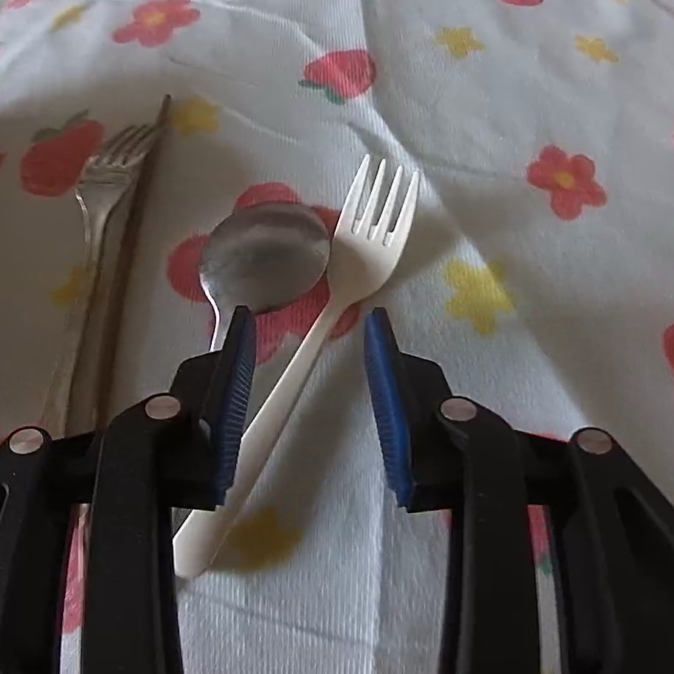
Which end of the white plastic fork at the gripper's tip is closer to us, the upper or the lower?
Lower.
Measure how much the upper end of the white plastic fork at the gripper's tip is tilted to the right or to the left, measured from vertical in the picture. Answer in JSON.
{"direction": "right", "degrees": 29}
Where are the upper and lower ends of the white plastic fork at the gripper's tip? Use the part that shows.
(405, 165) and (179, 576)
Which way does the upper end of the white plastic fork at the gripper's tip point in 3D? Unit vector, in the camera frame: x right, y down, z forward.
x=0.44, y=-0.87, z=0.23
